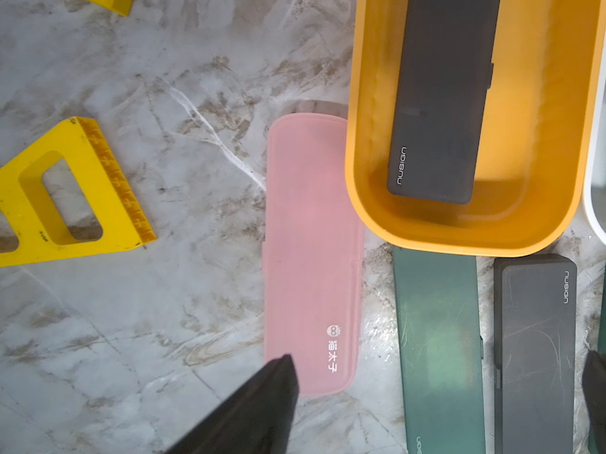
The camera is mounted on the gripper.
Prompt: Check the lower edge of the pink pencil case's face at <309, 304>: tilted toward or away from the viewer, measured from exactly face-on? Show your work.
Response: Normal (right, down, forward): x=-0.30, y=0.14, z=-0.94
Result: away

